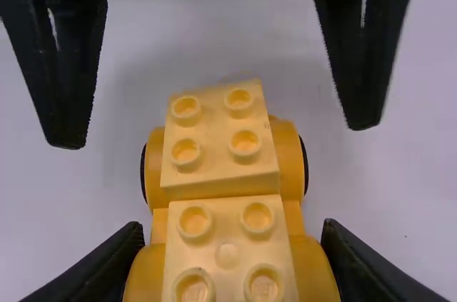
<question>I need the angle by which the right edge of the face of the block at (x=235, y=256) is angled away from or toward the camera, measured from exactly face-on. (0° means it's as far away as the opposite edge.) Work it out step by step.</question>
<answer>Normal (right, down, forward): x=-0.07, y=-0.55, z=-0.83
Result: 3° toward the camera</answer>
